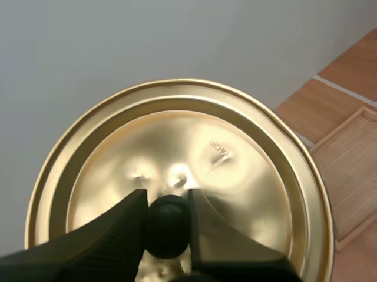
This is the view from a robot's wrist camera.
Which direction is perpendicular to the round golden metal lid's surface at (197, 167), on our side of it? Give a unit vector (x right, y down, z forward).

(-0.10, -0.18, -0.98)

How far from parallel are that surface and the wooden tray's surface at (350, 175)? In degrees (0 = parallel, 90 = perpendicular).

28 deg

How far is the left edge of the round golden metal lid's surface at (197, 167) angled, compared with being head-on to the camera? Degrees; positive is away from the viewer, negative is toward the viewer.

4

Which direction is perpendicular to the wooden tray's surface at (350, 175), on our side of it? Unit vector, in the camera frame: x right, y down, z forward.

(-0.38, -0.52, -0.77)

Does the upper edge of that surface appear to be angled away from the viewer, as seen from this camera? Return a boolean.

True

